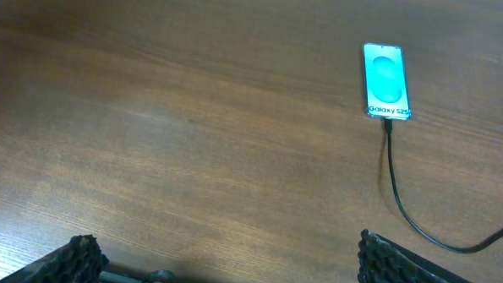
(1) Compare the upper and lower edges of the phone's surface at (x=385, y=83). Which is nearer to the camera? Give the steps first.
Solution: Normal (right, down, forward): [0.09, -0.37, -0.93]
Result: Lower
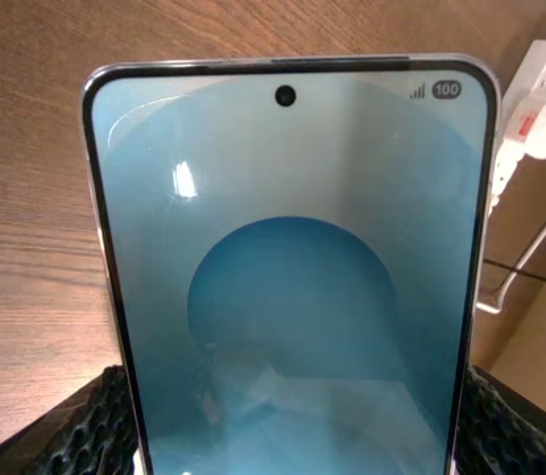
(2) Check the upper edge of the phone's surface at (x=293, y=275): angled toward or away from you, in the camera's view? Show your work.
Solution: Normal (right, down, forward): [-0.07, 0.30, -0.95]
Result: Toward
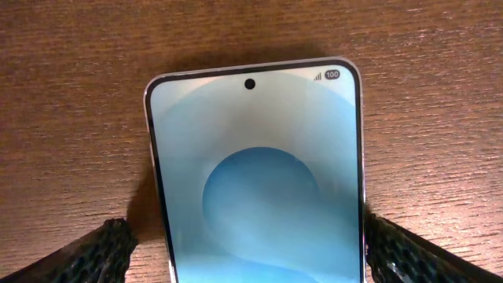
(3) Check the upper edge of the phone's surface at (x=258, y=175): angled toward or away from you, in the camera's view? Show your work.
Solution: Normal (right, down, forward): [-0.02, 0.11, -0.99]
Result: Toward
